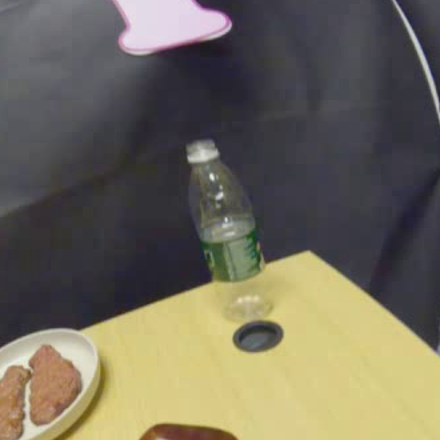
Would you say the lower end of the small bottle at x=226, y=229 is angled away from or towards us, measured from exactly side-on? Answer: away from us
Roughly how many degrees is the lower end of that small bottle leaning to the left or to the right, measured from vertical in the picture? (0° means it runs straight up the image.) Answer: 15 deg to the right
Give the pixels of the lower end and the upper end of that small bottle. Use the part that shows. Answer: x=248, y=320 and x=199, y=140
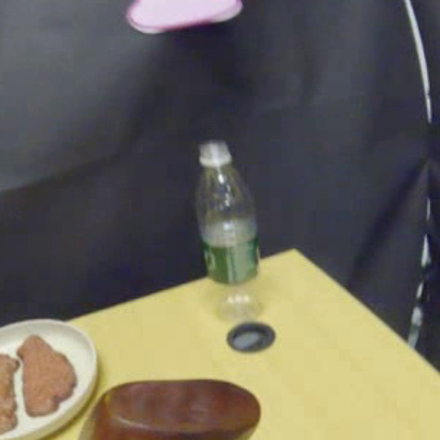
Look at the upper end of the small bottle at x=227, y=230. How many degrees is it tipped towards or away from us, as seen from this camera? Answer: 17 deg towards us
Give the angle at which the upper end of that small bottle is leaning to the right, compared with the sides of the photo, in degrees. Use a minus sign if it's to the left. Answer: -8
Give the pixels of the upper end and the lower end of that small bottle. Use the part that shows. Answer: x=212, y=140 and x=237, y=321
